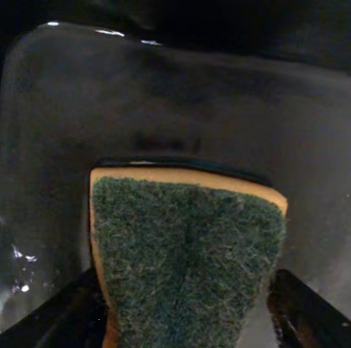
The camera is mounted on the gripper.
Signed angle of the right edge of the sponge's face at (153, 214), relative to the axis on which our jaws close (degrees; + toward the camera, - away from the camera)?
-4
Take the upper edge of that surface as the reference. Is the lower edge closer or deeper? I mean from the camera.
Deeper.
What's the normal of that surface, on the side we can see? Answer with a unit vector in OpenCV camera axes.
(0.04, 0.12, -0.99)
